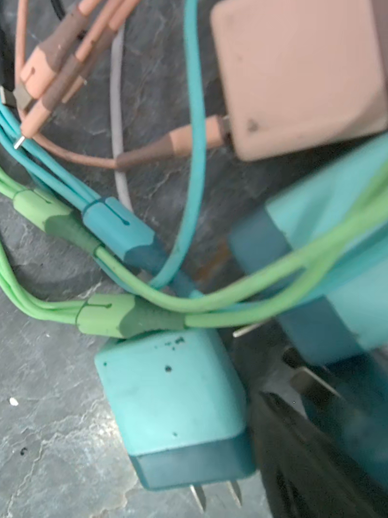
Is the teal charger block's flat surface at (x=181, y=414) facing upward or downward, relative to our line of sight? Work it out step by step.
Normal (right, down, forward): (-0.07, 0.13, -0.99)
Result: Down

